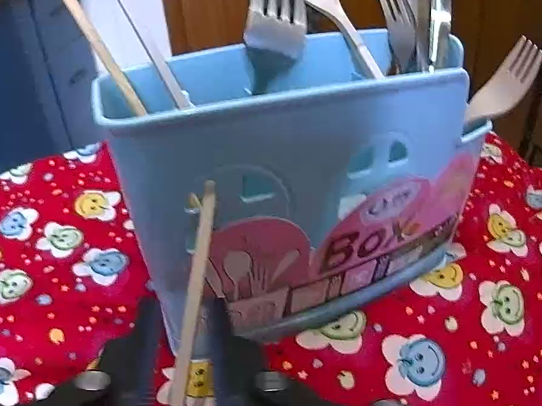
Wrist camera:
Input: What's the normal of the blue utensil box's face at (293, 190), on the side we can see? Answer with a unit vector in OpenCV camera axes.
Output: [0.33, 0.57, -0.75]
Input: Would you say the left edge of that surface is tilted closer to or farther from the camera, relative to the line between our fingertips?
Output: Closer
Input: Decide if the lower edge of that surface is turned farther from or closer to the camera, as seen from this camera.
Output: Farther
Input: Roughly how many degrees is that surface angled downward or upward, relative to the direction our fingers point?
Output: Down by 21 degrees
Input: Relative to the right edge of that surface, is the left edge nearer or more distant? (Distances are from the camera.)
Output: Nearer
